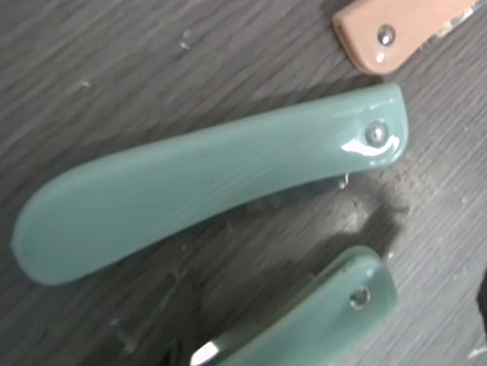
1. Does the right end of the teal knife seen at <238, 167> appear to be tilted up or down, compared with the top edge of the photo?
Up.
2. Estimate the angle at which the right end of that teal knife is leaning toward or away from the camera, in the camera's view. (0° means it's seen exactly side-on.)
0°.
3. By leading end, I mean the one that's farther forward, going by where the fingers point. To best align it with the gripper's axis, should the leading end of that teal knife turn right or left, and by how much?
Turn it left by 69°.
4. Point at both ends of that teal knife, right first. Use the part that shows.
<407, 114> and <10, 239>
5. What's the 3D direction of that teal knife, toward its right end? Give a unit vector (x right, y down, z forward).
[0.96, -0.27, 0.00]
